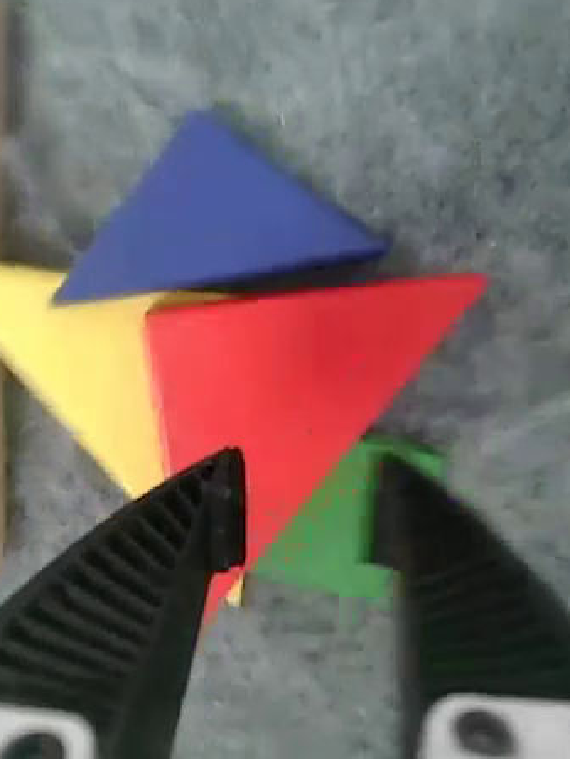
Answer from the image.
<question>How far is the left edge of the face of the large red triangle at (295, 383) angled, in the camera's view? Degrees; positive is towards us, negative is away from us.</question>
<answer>5</answer>
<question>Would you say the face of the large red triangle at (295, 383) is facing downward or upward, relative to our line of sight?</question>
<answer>downward</answer>
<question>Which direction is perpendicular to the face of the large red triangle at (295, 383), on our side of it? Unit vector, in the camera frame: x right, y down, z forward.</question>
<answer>(0.07, 0.23, -0.97)</answer>
